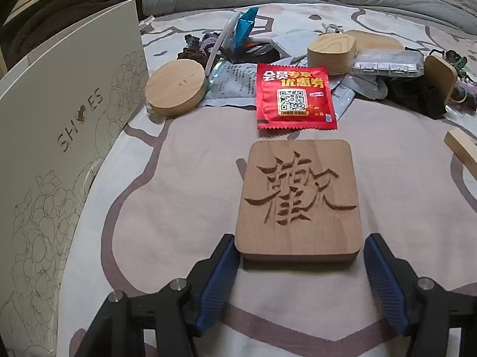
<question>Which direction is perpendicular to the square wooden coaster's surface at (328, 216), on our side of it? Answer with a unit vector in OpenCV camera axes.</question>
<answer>[-0.25, -0.56, -0.79]</answer>
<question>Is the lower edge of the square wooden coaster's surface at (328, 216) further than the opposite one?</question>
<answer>no</answer>
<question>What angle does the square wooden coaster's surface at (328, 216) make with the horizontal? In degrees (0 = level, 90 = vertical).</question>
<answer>5°</answer>
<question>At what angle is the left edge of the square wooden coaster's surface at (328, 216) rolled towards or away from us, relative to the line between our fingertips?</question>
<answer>3° away</answer>
